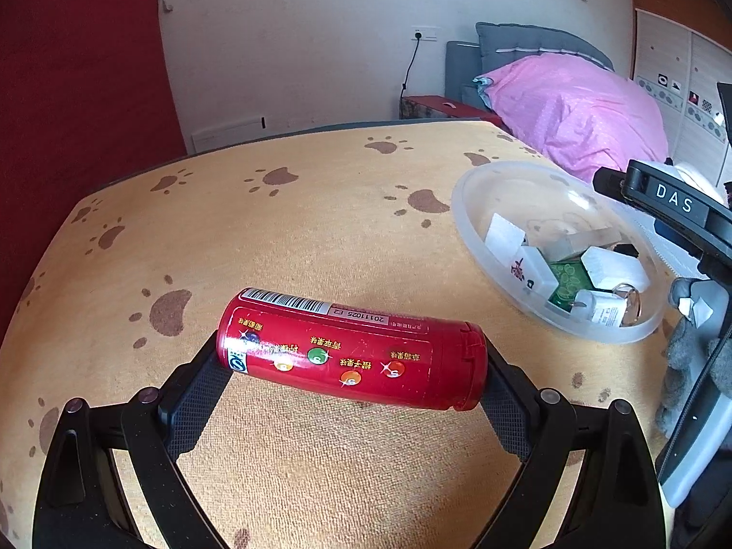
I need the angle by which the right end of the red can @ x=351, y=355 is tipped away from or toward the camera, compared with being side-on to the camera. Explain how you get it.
Ends: right x=486, y=373; left x=219, y=322
Axis, left to right (right, down, forward): [0.98, 0.17, -0.06]
Result: 4 degrees toward.
